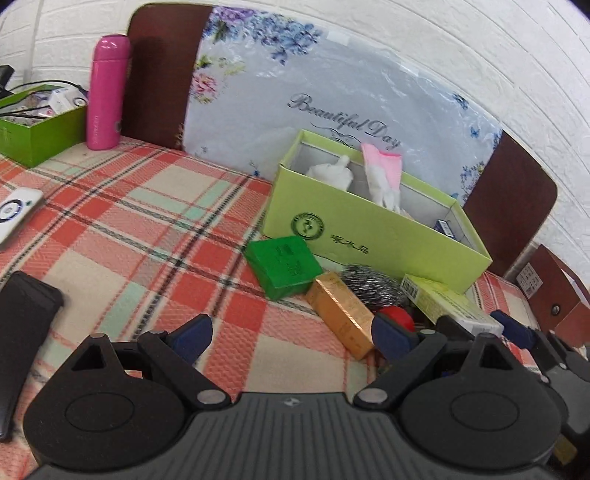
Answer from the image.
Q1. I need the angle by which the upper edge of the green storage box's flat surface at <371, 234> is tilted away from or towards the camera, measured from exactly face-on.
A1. 36 degrees towards

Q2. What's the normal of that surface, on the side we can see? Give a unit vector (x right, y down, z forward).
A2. (-0.17, 0.60, -0.78)

